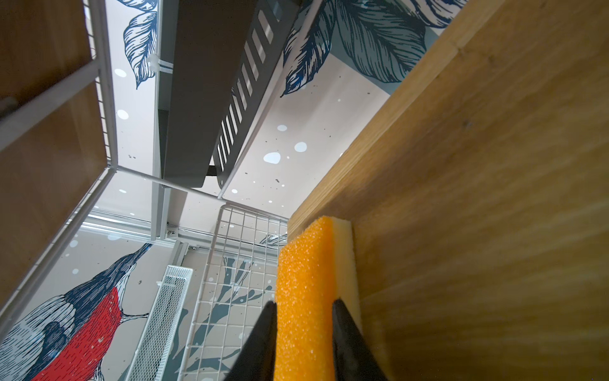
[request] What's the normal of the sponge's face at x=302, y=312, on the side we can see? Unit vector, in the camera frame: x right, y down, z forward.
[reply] [-0.86, -0.30, -0.42]
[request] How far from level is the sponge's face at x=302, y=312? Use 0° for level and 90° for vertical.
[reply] 3°
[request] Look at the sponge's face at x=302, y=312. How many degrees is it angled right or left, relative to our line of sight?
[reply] 60° left
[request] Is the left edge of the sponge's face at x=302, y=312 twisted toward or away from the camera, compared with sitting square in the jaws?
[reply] away from the camera
